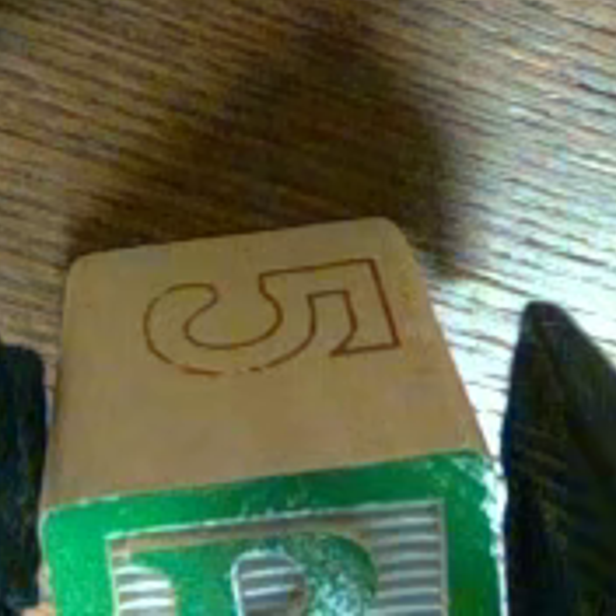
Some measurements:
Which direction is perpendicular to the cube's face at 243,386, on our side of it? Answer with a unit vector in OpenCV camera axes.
[-0.06, -0.79, -0.61]
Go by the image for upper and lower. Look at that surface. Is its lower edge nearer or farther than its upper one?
nearer
